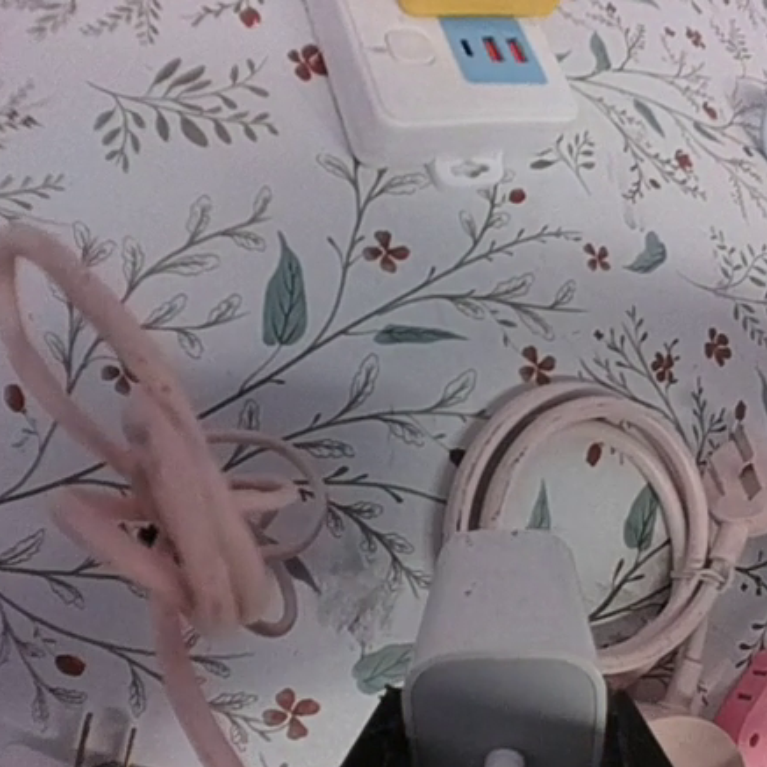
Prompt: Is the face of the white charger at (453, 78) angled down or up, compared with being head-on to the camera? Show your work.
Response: Normal (right, down, forward): (0.28, -0.18, -0.94)
Result: up

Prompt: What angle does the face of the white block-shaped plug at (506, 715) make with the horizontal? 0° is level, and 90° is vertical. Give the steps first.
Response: Normal (right, down, forward): (-0.21, 0.09, -0.97)
Up: (0.28, -0.22, -0.94)
Result: 34°

